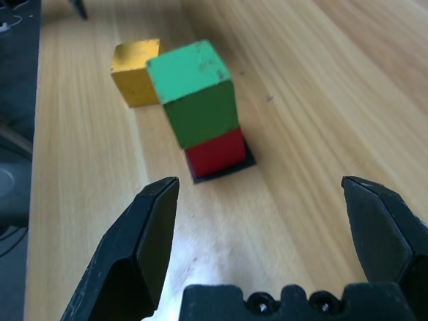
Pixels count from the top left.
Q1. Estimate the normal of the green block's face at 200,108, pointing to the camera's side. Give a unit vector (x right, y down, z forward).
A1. (0.33, 0.73, -0.60)

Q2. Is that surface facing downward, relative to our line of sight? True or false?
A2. True

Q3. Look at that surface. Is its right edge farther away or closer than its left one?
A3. Farther away

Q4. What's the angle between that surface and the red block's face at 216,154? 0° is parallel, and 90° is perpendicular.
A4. 2 degrees

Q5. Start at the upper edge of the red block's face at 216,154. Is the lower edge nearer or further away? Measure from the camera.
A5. Further away

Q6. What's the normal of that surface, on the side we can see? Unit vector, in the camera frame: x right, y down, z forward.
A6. (0.31, 0.73, -0.61)

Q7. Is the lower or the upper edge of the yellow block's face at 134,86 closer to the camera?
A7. The upper edge

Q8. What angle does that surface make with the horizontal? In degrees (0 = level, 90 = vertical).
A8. 86 degrees

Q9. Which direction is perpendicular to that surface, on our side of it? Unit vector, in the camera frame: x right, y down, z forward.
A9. (0.07, 0.76, -0.65)

